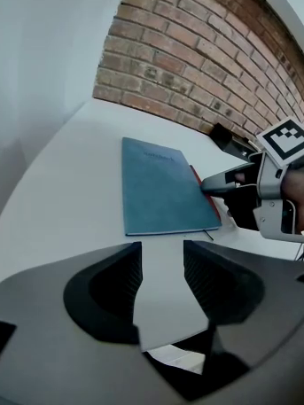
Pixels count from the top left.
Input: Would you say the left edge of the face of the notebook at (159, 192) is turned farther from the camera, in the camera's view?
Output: No.
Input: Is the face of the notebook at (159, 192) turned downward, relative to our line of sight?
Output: No.
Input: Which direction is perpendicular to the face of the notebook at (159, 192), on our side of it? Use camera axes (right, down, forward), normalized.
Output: (0.31, -0.55, -0.77)
